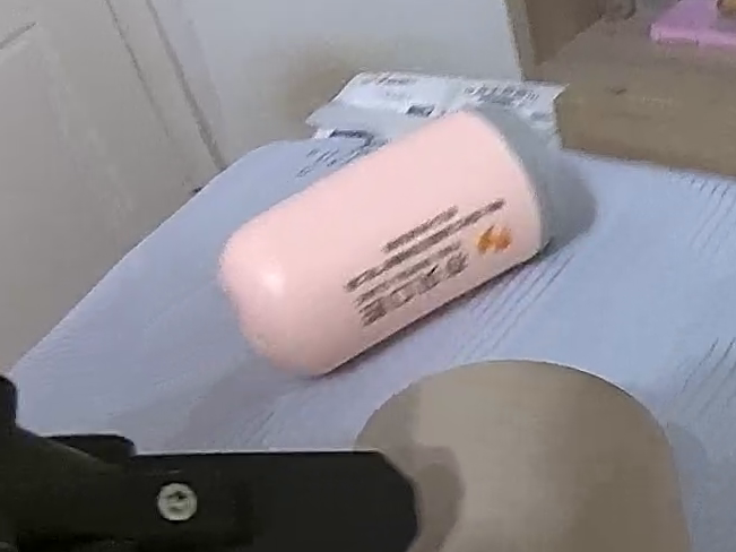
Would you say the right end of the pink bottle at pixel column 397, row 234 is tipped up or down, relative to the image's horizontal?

Up

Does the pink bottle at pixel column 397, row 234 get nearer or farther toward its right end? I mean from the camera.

Farther

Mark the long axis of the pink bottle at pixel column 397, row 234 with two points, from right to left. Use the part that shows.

column 559, row 147 and column 240, row 331

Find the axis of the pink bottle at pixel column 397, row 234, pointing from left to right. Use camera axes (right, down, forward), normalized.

x=0.85, y=-0.52, z=0.12

